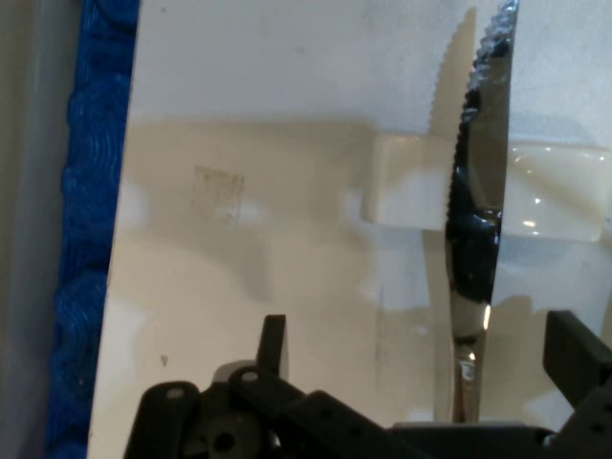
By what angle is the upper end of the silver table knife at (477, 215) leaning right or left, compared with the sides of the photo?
Right by 5 degrees

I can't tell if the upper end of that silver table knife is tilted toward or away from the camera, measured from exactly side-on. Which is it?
Toward

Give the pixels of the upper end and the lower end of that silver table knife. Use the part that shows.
(497, 0) and (459, 422)

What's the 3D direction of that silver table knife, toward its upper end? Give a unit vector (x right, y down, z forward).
[-0.01, -0.95, -0.32]

